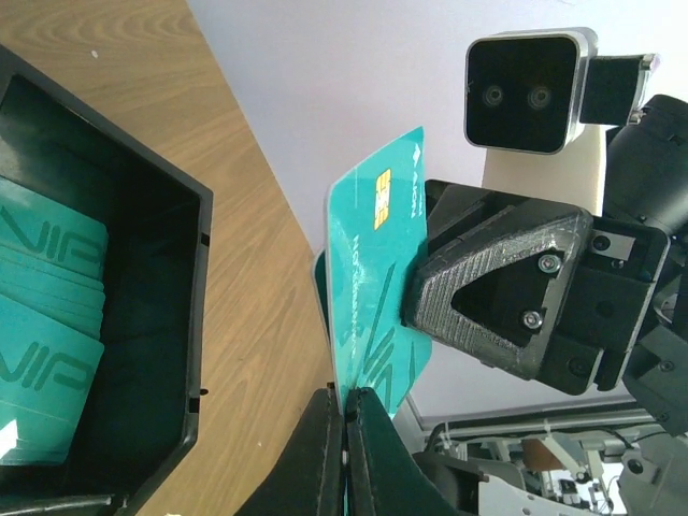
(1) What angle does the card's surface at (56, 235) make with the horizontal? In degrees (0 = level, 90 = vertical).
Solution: 1°.
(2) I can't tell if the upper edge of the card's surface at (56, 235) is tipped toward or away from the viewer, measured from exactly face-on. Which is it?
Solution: Away.
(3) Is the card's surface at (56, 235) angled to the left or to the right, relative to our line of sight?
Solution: Right.
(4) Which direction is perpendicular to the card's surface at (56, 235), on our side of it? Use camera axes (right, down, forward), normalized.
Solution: x=0.90, y=-0.23, z=-0.37
